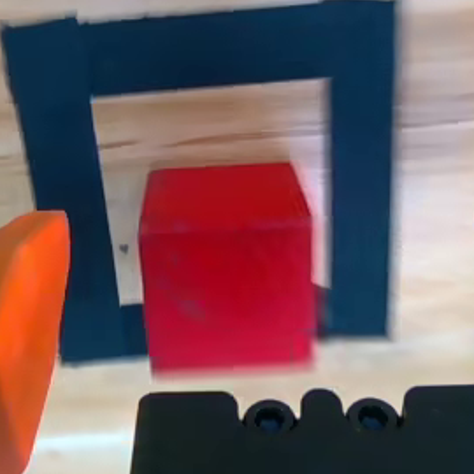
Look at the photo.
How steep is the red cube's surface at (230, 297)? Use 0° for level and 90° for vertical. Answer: 1 degree.
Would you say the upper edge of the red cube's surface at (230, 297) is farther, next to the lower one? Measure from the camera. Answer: No.
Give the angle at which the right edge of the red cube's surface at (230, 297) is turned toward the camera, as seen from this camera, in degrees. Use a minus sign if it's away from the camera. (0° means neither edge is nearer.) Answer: -2
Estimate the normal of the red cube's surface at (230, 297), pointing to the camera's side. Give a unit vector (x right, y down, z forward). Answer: (0.04, 0.43, -0.90)
